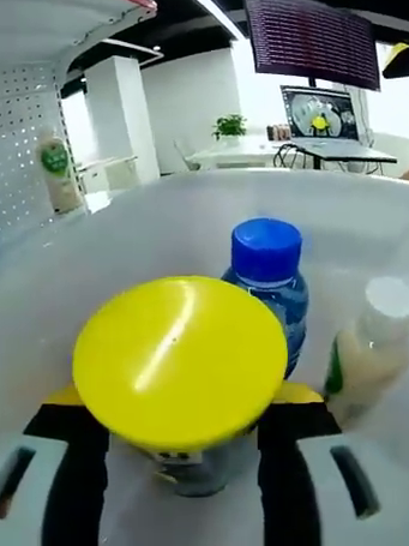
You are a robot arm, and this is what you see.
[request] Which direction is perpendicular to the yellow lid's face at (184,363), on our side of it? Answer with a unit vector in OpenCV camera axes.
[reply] [0.01, -0.81, -0.59]
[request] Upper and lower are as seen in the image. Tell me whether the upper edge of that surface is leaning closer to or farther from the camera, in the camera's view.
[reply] Farther from the camera
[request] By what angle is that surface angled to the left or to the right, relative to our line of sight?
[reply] To the left by 3°
